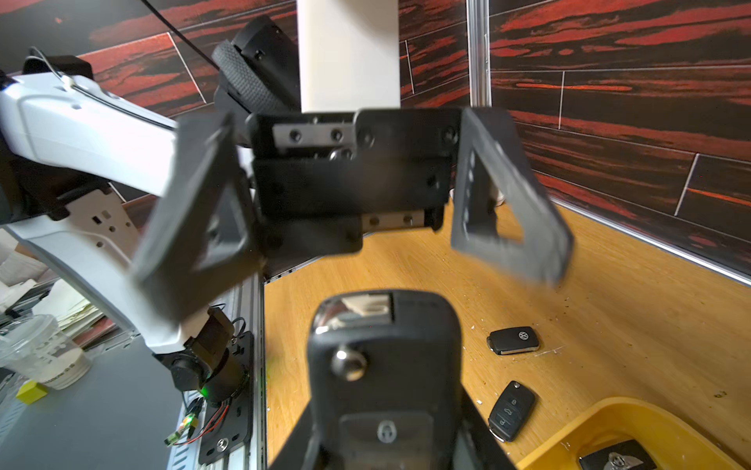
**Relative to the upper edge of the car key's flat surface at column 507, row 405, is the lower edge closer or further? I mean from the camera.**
closer

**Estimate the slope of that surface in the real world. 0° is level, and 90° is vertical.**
0°

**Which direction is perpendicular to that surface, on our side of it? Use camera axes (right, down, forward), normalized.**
x=-0.25, y=-0.79, z=-0.56

